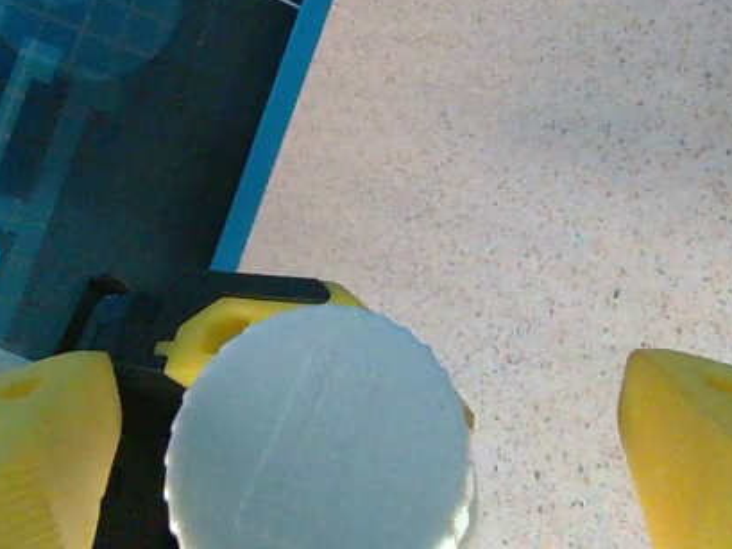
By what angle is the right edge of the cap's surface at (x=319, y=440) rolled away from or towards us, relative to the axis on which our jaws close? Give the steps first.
Normal (right, down, forward): x=-0.09, y=-0.45, z=-0.89
Line between the fingertips: x=1.00, y=-0.01, z=0.00
Result: Towards us by 5 degrees

